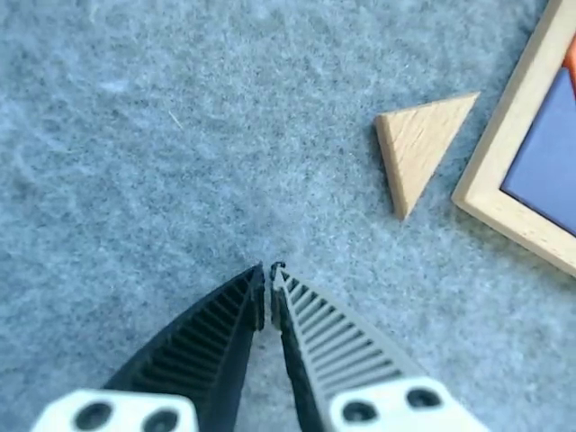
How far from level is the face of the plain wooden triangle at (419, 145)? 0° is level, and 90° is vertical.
1°

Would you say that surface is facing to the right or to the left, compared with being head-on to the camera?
To the right

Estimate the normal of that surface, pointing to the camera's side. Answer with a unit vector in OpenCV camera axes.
[0.15, 0.01, -0.99]

